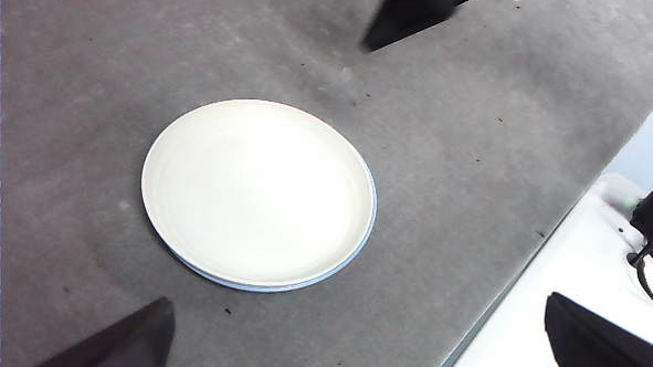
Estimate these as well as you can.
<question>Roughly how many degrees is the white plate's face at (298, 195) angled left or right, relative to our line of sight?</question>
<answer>Right by 4 degrees</answer>
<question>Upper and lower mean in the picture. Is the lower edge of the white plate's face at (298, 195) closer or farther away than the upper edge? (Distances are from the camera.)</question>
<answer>Closer</answer>
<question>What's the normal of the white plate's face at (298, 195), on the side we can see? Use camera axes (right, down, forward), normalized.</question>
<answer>(0.11, -0.54, -0.84)</answer>
